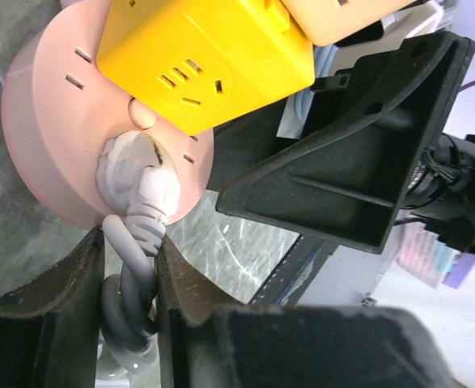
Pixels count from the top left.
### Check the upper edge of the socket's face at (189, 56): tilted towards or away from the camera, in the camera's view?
Towards.

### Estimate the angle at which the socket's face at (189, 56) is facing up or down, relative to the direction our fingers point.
18° down.

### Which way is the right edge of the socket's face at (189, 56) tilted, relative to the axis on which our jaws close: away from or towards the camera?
Towards.

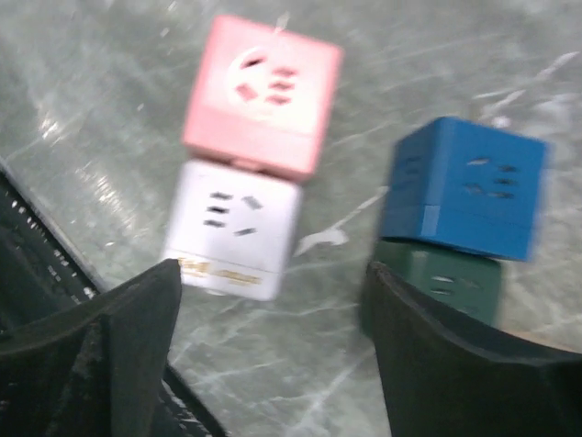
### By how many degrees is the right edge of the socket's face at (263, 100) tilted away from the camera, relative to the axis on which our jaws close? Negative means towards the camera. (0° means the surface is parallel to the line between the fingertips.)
6

